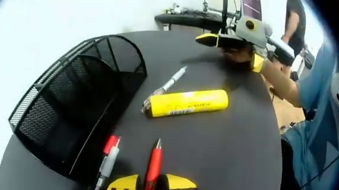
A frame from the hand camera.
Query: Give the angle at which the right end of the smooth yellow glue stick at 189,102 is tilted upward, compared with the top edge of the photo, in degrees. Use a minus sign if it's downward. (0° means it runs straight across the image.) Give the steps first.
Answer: Ends: right 227,99; left 149,107
Result: 6
